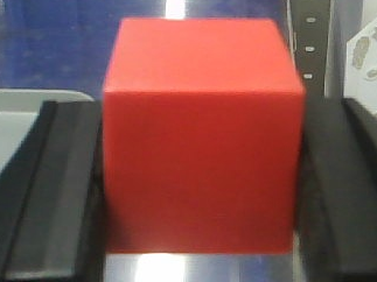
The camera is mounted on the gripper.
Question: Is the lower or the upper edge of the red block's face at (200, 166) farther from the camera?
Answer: Lower.

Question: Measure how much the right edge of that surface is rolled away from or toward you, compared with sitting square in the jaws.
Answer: 5 degrees away.

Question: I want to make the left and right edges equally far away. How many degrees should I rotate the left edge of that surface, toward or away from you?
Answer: Turn it 8 degrees away from me.

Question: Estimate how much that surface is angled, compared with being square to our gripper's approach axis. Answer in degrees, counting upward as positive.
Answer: -4

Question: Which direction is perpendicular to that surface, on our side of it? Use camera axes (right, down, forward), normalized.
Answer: (0.08, 0.65, -0.76)

